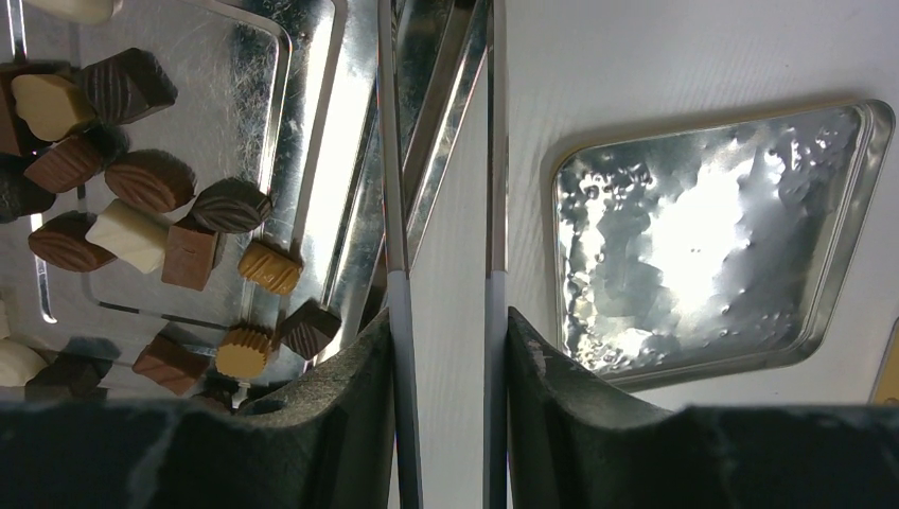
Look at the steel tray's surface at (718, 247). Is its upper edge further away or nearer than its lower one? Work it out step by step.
Normal (right, down, forward): [0.07, 0.48, -0.87]
Result: nearer
